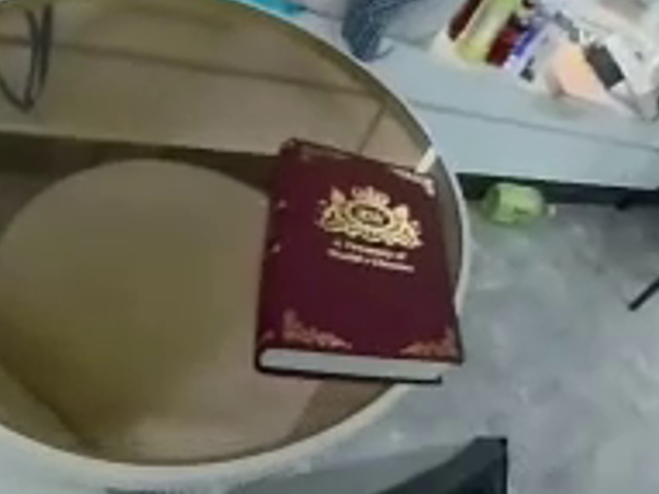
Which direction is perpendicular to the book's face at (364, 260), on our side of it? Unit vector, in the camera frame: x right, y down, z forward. x=0.28, y=-0.58, z=-0.76
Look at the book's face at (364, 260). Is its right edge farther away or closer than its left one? Farther away
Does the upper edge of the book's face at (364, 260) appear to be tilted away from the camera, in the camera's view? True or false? True
